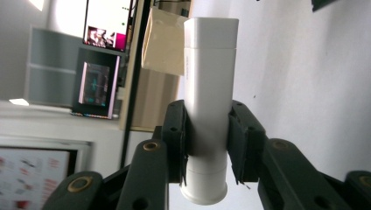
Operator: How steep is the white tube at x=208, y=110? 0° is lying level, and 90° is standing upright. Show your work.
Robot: Ends: upper x=210, y=17; lower x=205, y=204
Axis, lower to upper (right, down, forward): x=0.00, y=-0.97, z=-0.25
Up: x=-0.94, y=-0.13, z=-0.30
Result: 12 degrees
